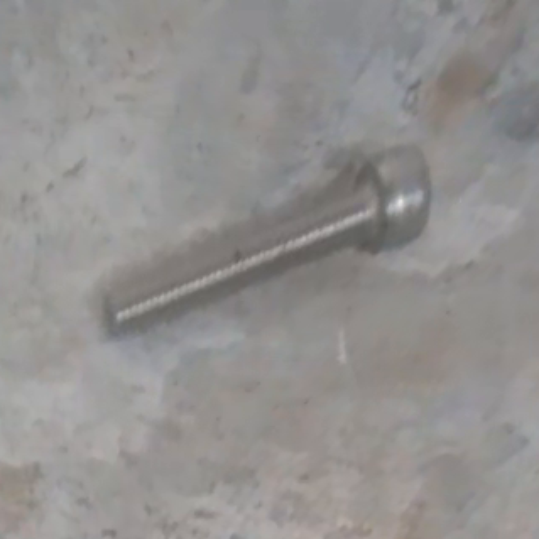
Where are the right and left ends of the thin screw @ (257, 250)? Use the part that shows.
(428, 180) and (101, 313)
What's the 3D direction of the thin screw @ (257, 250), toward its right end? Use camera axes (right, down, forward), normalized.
[0.90, -0.24, 0.37]
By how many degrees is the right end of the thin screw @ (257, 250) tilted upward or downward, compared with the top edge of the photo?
up by 22 degrees
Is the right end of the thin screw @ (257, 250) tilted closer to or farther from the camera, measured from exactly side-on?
farther
